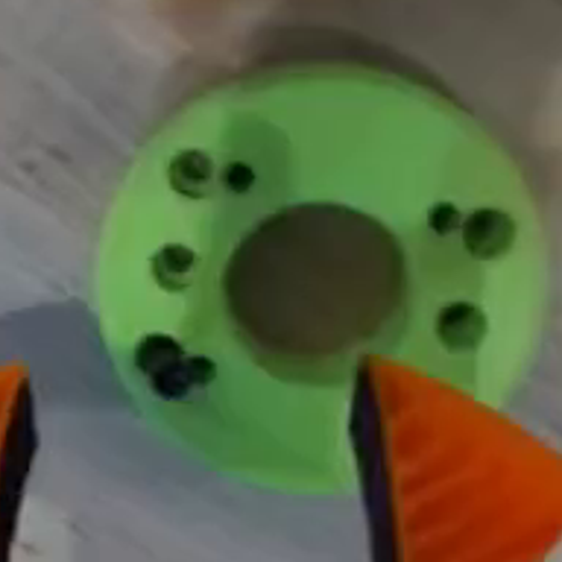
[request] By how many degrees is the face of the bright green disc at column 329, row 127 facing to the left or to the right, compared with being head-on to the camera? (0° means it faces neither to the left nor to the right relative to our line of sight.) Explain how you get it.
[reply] Normal (right, down, forward): x=0.03, y=0.25, z=-0.97
Result: right by 4°
